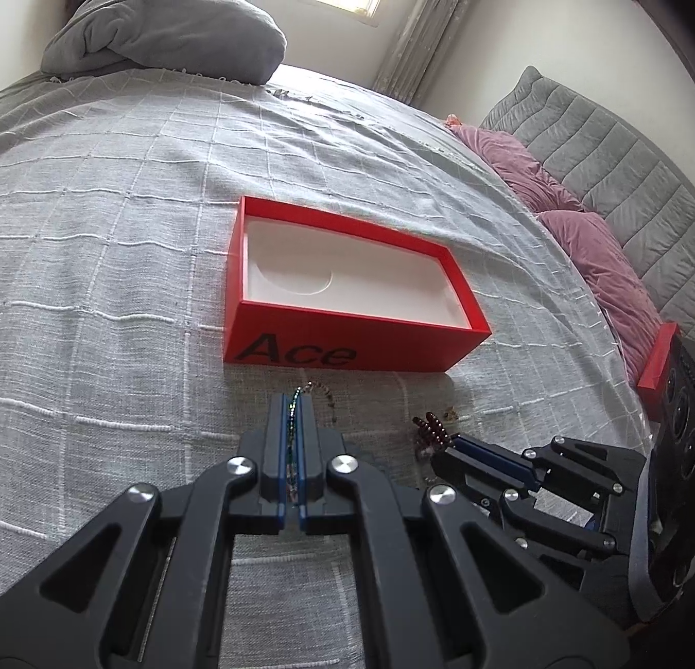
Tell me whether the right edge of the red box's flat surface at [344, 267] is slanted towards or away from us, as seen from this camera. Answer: away from us
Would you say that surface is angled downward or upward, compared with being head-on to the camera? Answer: upward
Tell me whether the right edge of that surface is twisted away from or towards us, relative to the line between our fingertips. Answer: away from us
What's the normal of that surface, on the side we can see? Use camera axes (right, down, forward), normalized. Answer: (0.44, -0.48, -0.76)
